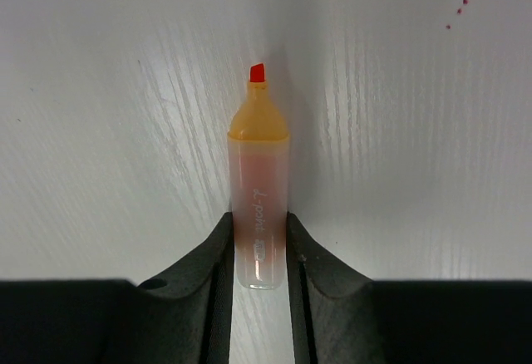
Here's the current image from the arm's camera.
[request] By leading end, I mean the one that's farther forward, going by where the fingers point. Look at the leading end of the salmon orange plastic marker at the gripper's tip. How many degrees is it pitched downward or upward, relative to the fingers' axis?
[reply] upward by 65°
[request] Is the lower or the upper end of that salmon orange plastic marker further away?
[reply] the lower end
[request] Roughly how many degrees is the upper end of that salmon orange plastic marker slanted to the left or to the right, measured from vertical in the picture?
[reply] to the left by 1°
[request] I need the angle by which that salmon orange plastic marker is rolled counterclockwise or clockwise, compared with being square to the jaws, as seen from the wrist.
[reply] 0°
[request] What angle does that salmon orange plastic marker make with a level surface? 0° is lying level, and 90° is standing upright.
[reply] 3°
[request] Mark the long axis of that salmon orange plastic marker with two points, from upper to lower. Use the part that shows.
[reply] (257, 64) and (260, 289)
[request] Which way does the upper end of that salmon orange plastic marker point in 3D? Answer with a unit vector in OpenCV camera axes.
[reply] (0.00, -0.90, -0.44)
